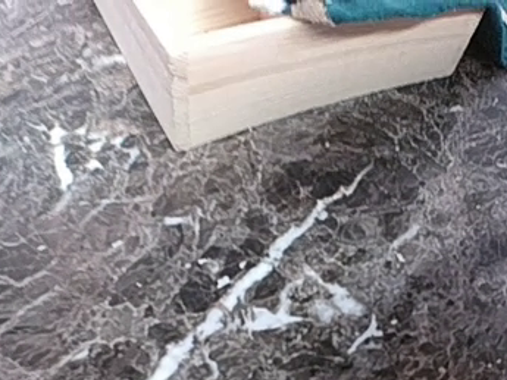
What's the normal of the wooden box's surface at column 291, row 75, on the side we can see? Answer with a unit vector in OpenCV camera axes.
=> [0.46, 0.73, -0.51]
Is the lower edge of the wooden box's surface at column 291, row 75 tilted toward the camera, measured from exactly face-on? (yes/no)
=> No
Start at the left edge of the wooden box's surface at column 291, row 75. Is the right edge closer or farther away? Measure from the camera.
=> Farther away
